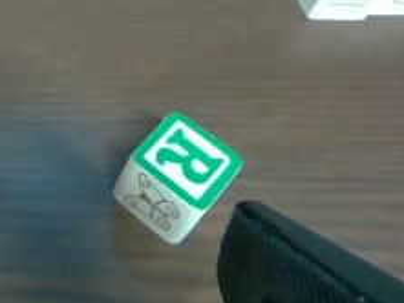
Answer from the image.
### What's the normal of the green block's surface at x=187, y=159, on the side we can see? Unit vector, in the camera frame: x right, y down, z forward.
x=0.31, y=-0.48, z=-0.82

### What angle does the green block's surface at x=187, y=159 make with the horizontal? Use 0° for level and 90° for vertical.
2 deg.

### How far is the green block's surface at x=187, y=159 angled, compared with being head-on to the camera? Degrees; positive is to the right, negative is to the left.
20

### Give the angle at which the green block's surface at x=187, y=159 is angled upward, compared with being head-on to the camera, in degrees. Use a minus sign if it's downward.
30

